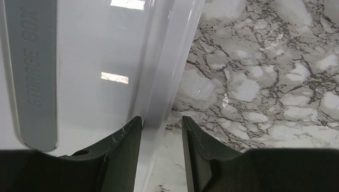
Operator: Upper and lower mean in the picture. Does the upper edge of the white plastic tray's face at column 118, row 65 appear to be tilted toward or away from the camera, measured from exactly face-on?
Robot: Toward
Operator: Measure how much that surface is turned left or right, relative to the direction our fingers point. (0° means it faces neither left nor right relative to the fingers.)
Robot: 5° right
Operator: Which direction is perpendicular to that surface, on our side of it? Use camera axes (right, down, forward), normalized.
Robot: x=0.08, y=0.42, z=-0.90
